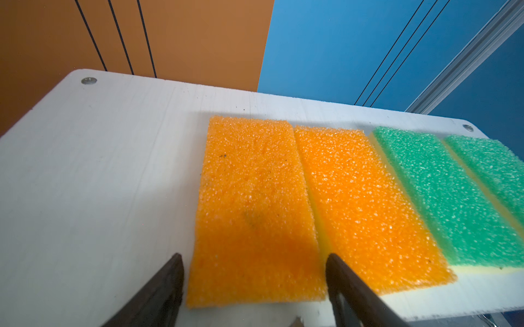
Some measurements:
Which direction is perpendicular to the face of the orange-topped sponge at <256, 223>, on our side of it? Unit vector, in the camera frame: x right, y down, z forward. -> (0.15, -0.60, -0.78)
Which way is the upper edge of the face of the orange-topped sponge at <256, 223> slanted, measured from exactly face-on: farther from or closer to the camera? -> Farther.
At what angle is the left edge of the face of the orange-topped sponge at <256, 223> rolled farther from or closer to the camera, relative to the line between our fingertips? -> 7 deg closer.
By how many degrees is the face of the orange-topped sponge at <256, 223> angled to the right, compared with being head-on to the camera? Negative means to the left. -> 8
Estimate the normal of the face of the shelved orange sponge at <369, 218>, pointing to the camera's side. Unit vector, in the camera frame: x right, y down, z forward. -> (0.20, -0.60, -0.77)
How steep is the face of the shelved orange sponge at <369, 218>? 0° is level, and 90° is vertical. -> 1 deg.
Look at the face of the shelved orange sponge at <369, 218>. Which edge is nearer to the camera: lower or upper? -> Lower.
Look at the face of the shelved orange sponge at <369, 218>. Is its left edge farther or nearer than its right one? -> Nearer.
